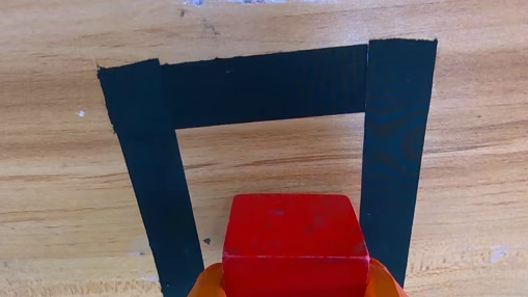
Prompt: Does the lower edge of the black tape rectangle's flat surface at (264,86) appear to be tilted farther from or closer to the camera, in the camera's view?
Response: Farther

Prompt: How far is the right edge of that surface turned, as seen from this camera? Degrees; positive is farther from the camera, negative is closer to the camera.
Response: -2

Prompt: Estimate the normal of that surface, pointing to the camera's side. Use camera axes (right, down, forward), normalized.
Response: [-0.03, 0.34, -0.94]

